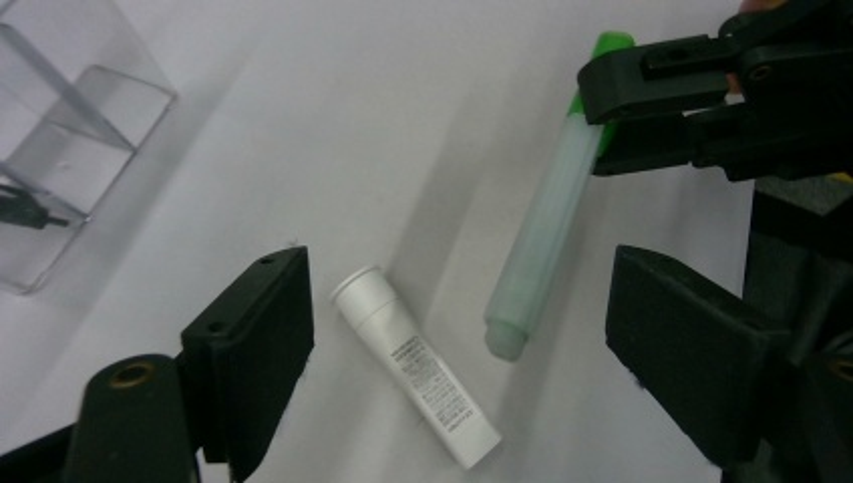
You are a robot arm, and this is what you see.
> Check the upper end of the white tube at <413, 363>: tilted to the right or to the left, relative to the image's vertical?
To the left.
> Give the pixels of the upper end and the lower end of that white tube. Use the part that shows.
<347, 278> and <485, 455>
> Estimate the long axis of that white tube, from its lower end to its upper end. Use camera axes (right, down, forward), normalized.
x=-0.63, y=-0.74, z=0.23
